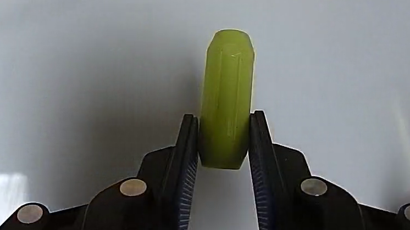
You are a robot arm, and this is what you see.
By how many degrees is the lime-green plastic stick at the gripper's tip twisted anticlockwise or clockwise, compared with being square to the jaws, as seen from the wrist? 4 deg clockwise
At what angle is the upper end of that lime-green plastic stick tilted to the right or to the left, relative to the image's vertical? 4 deg right
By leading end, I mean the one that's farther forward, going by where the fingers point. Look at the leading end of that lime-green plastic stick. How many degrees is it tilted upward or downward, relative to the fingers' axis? 68 deg up
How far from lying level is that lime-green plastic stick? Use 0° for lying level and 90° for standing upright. 17 deg
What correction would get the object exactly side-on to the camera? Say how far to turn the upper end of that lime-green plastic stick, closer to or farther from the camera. turn it 2 deg farther from the camera
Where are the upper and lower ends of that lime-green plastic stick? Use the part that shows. (231, 29) and (222, 168)
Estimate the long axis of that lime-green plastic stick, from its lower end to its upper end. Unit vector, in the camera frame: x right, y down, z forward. [0.07, -0.99, -0.09]
